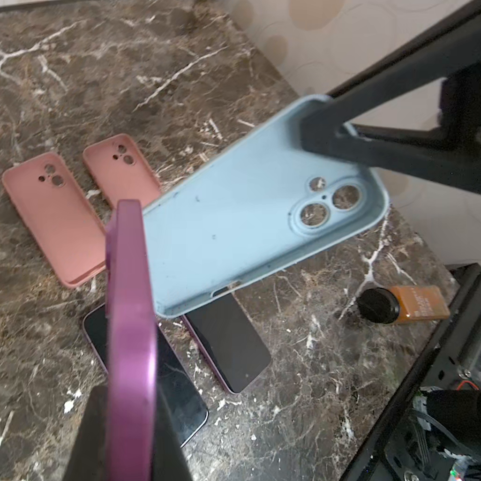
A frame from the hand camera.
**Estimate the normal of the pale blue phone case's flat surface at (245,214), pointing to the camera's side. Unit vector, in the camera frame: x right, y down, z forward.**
[0.11, 0.51, -0.86]

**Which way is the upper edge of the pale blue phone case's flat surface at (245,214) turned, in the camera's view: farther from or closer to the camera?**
closer to the camera

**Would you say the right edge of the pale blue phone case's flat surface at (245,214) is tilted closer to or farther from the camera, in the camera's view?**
farther from the camera

